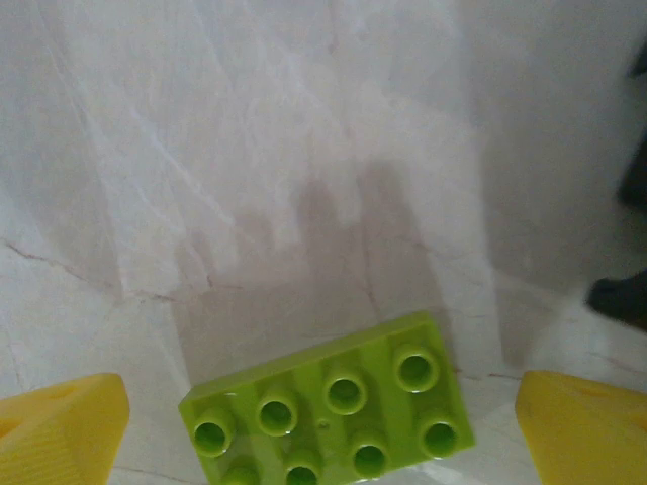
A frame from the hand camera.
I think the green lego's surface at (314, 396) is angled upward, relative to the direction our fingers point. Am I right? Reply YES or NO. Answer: YES
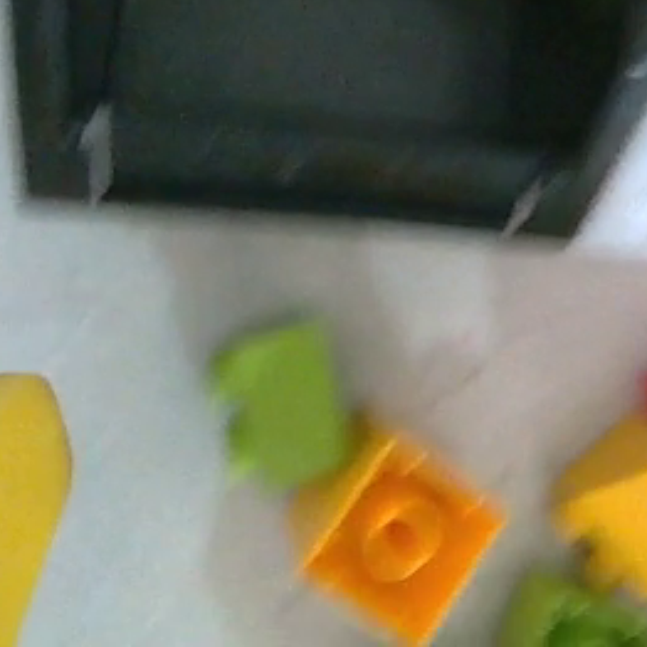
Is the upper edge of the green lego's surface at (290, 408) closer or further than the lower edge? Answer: closer
